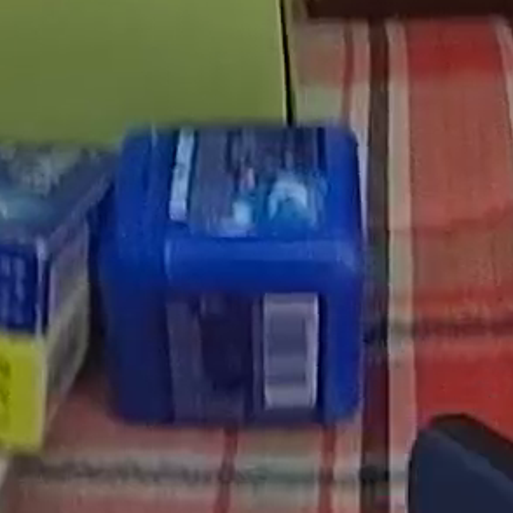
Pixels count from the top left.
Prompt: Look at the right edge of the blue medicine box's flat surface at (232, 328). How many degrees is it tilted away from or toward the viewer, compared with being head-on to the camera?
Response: Toward by 3 degrees

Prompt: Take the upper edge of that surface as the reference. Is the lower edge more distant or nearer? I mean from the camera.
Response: More distant

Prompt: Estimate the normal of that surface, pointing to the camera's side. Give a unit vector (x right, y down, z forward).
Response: x=-0.02, y=0.58, z=-0.81

